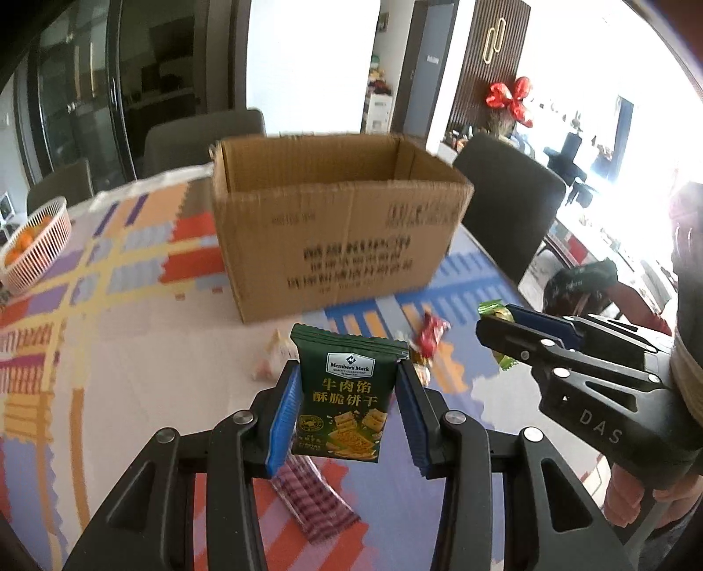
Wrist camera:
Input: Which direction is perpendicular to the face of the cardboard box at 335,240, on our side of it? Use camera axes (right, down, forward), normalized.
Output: [0.33, 0.74, -0.59]
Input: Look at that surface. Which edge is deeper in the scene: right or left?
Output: right
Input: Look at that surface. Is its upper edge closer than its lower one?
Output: yes
